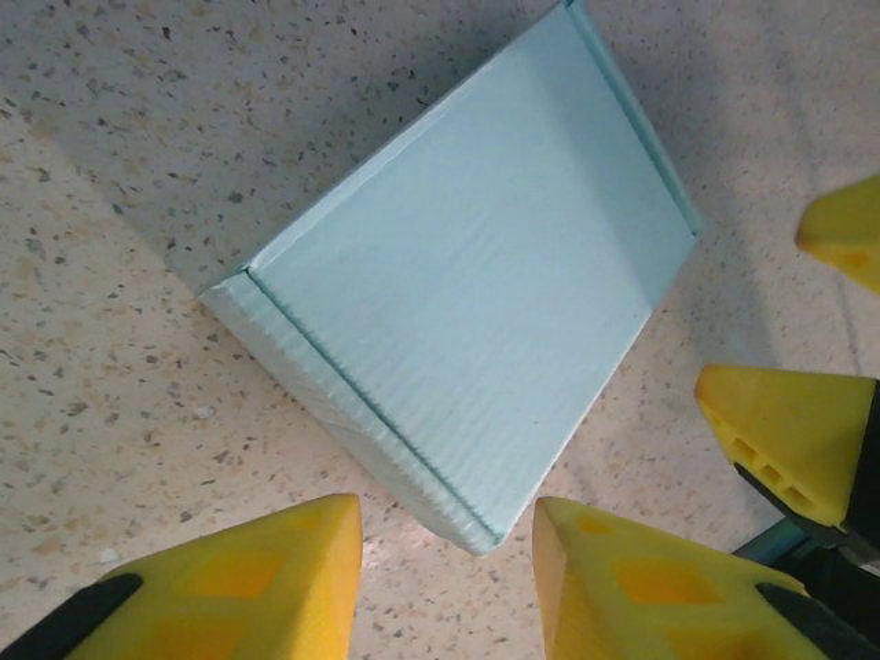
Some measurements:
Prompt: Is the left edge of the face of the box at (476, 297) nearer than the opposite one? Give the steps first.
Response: Normal (right, down, forward): [0.54, -0.07, -0.84]
Result: Yes

